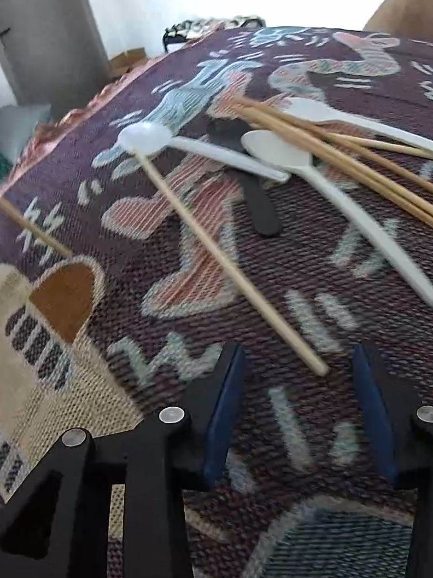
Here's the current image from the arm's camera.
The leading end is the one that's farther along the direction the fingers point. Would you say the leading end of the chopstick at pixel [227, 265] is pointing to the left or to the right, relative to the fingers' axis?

Left.

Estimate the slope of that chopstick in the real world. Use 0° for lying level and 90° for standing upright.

0°.

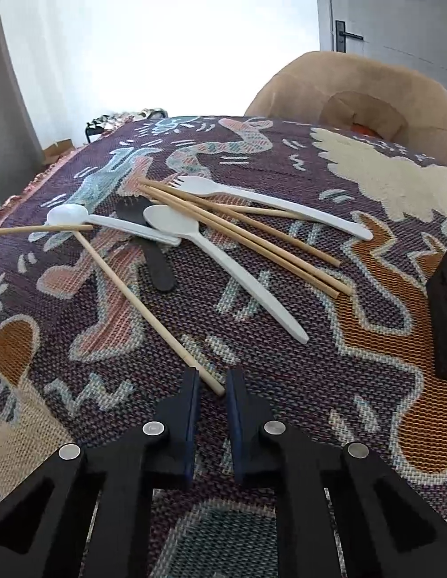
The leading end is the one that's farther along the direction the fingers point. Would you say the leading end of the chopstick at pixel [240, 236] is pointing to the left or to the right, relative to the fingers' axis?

Left.

